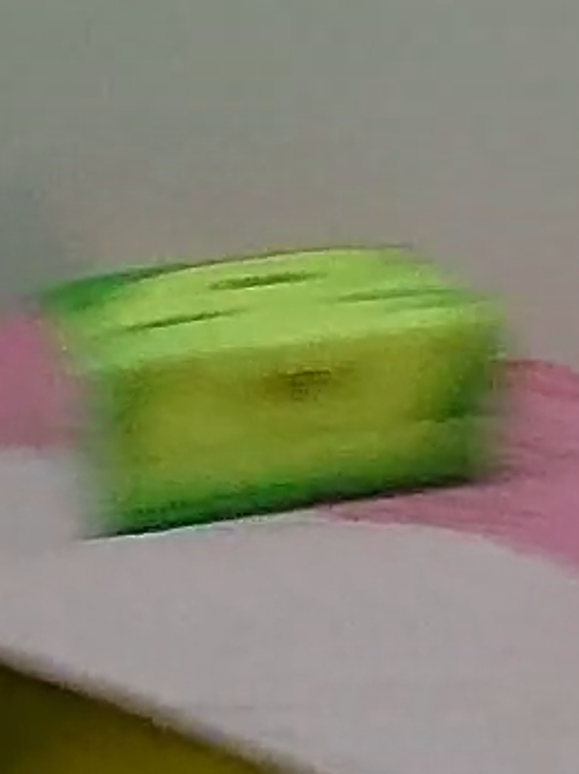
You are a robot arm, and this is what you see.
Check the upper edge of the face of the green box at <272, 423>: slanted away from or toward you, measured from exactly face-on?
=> toward
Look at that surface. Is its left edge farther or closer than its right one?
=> closer
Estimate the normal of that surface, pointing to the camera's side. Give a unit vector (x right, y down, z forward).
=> x=0.28, y=0.29, z=-0.91
